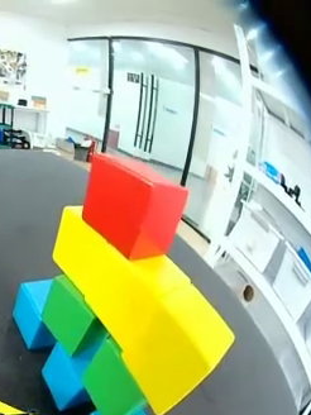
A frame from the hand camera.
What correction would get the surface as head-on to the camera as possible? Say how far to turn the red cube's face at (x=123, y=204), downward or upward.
Turn it 1 degree up

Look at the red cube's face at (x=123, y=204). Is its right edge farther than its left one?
No

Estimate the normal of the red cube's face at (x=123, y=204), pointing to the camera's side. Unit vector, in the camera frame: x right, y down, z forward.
(-0.51, 0.00, -0.86)

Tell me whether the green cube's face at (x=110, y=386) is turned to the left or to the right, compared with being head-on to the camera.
Left

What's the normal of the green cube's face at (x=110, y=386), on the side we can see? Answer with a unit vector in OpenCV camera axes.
(-0.49, -0.01, -0.87)

